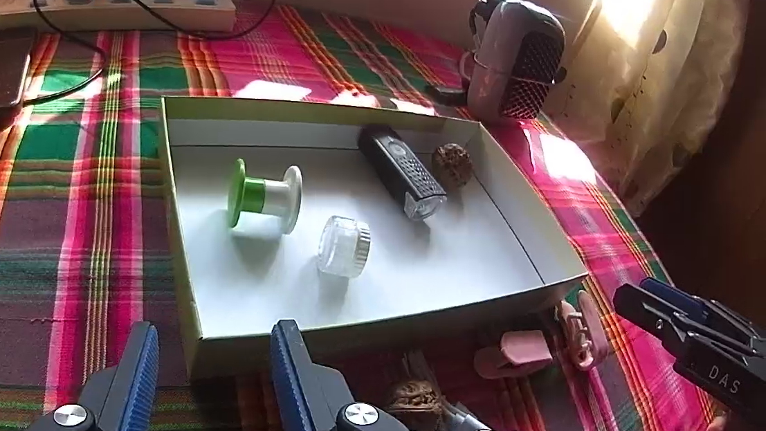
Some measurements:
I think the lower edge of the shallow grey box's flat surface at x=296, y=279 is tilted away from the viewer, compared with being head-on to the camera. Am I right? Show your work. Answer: Normal (right, down, forward): x=0.41, y=-0.67, z=-0.62
Result: No
